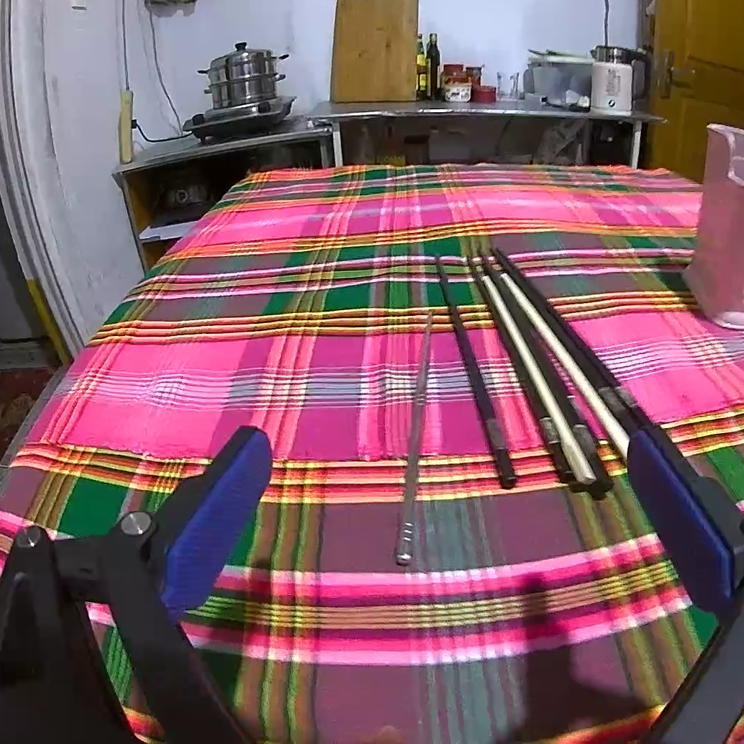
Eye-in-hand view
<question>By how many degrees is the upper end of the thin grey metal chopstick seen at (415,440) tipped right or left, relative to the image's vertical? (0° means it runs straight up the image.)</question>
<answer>6° right</answer>
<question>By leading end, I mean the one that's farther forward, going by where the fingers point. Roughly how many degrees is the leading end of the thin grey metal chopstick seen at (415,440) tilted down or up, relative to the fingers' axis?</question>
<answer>18° up</answer>
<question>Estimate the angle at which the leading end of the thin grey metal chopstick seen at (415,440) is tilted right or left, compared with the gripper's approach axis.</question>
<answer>2° right</answer>
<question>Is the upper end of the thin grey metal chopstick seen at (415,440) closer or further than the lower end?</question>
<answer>further</answer>
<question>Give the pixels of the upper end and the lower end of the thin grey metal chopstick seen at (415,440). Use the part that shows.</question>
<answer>(429,313) and (403,565)</answer>
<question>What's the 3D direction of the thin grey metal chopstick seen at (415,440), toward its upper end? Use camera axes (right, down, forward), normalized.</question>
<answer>(0.16, -0.67, 0.72)</answer>
